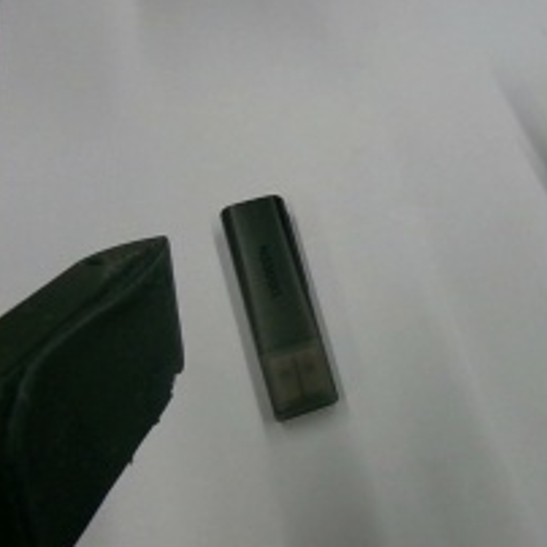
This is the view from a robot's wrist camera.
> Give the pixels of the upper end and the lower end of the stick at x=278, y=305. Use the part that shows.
x=250, y=200 and x=306, y=413
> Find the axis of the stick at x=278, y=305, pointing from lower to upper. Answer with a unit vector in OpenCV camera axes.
x=-0.23, y=-0.86, z=0.45
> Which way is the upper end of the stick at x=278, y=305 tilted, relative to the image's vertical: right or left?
Left.
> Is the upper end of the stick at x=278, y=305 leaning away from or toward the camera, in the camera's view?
Away from the camera.
